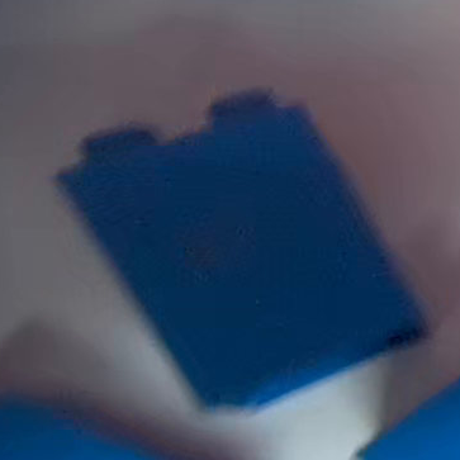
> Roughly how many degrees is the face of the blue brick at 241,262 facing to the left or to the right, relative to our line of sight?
12 degrees to the left
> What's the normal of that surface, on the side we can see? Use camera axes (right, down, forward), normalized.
x=-0.22, y=-0.14, z=-0.97
